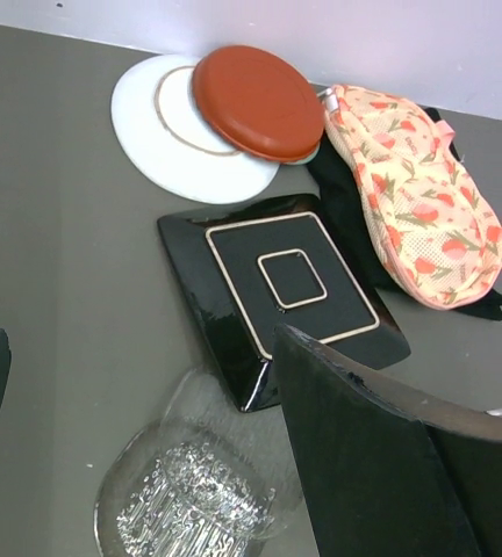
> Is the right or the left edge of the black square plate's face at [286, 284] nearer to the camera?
the left edge
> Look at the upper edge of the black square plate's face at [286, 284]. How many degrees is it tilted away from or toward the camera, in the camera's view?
away from the camera by 30°
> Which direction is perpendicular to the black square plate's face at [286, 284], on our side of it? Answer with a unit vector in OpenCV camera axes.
(0.41, -0.46, -0.79)
